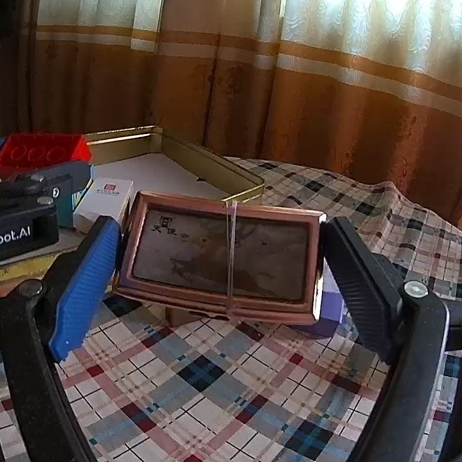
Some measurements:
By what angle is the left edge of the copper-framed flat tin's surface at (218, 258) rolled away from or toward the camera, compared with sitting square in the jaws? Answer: Away by 4 degrees
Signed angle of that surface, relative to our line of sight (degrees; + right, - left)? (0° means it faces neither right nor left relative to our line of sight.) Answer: -4
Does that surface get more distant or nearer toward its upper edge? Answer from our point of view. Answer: More distant
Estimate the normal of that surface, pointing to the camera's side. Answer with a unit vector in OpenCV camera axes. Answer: x=-0.04, y=-0.30, z=-0.95
